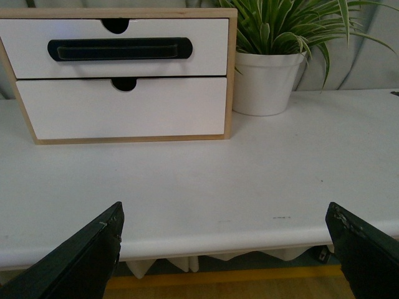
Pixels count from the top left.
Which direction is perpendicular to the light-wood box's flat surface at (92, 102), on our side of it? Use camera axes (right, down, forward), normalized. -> x=0.07, y=0.52, z=-0.85
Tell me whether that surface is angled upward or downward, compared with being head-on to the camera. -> Downward
